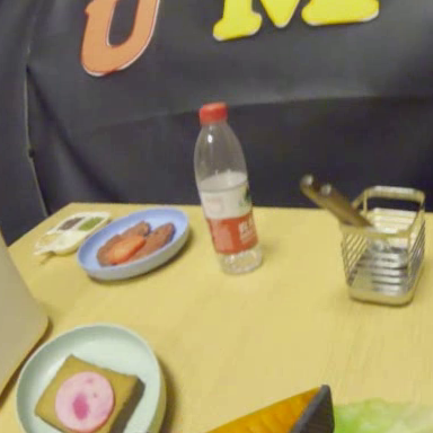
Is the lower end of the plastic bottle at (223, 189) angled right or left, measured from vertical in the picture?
Right
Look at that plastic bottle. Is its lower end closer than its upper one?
No
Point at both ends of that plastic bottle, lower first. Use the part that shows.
(246, 273) and (211, 104)
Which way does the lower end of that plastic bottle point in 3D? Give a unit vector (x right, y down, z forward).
[0.23, 0.93, 0.29]
